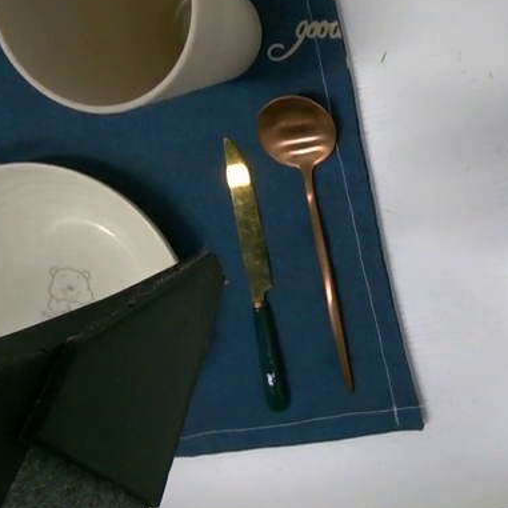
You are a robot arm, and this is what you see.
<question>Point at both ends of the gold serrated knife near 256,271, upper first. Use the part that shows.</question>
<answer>235,137 and 279,410</answer>
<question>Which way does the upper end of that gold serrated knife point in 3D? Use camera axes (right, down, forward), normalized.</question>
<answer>(-0.16, -0.96, -0.24)</answer>
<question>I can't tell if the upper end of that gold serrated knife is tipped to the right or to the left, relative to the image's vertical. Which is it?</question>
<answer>To the left</answer>
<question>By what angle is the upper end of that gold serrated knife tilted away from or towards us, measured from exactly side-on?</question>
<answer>17° towards us</answer>
